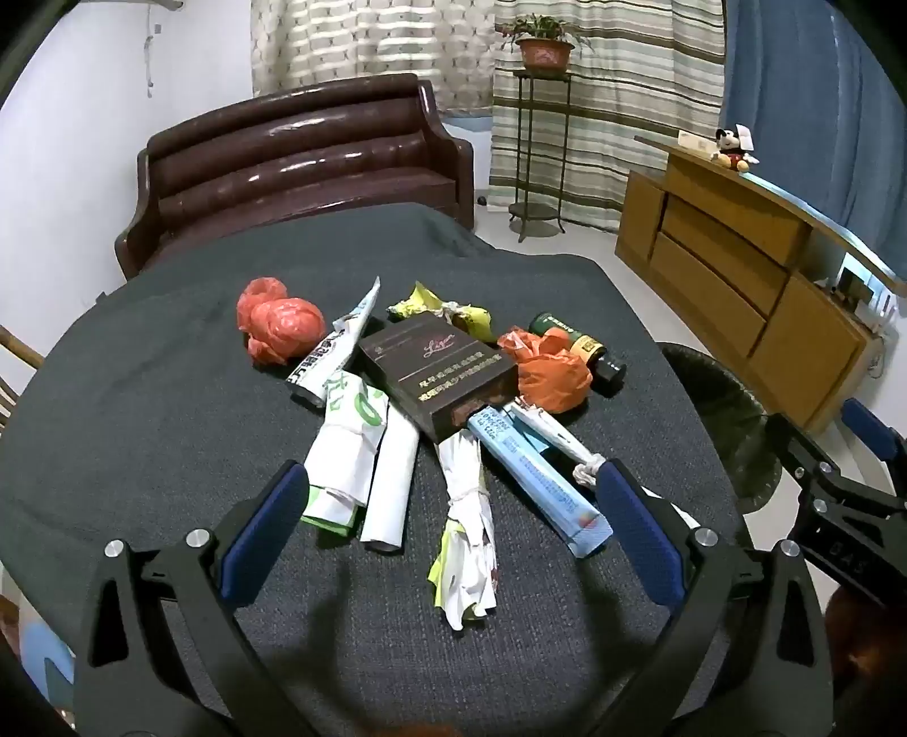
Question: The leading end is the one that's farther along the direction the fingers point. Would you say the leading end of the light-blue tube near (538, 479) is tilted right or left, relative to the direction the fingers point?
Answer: left

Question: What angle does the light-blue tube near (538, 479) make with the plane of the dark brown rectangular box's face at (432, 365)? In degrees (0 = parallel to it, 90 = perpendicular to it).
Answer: 13°

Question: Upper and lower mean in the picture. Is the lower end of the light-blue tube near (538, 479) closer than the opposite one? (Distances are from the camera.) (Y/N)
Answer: Y

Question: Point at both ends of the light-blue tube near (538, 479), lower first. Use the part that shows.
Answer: (598, 546) and (478, 410)

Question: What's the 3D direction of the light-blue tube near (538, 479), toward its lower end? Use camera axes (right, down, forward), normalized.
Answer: [0.56, 0.63, -0.54]

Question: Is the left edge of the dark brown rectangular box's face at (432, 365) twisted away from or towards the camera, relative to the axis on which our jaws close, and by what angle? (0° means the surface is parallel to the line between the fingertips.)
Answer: 7° away

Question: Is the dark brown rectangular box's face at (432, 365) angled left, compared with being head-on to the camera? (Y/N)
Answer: Y

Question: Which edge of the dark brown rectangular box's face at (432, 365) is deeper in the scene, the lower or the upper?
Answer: upper

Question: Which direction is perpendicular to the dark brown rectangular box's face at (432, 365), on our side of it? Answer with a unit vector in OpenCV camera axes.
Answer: [-0.11, -0.79, -0.60]

